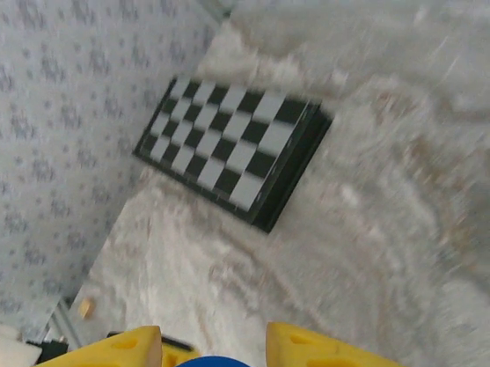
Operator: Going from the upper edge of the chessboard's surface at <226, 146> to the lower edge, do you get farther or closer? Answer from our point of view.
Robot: closer
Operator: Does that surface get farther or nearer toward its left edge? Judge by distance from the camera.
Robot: farther
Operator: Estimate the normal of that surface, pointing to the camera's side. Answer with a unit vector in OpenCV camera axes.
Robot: (-0.57, -0.37, -0.73)
